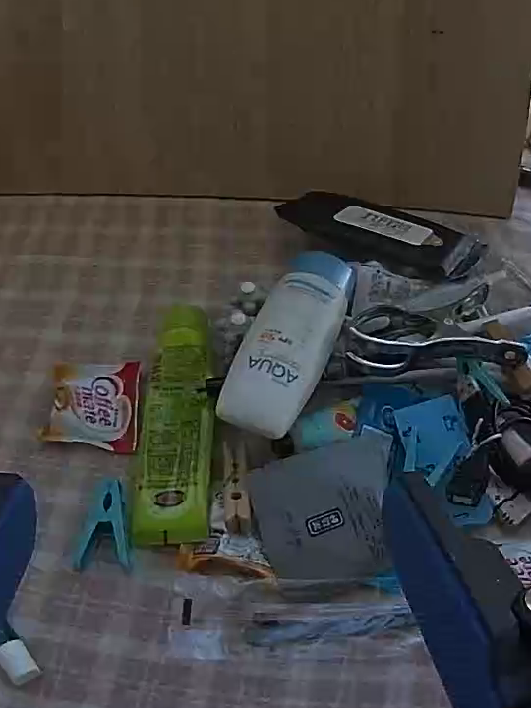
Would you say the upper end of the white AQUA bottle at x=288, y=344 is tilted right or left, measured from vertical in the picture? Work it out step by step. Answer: Ends: upper x=329, y=253; lower x=247, y=433
Result: Right.
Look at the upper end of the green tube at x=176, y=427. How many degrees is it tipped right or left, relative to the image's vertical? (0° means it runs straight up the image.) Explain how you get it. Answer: Ends: upper x=185, y=305; lower x=168, y=548
Result: 4 deg right.
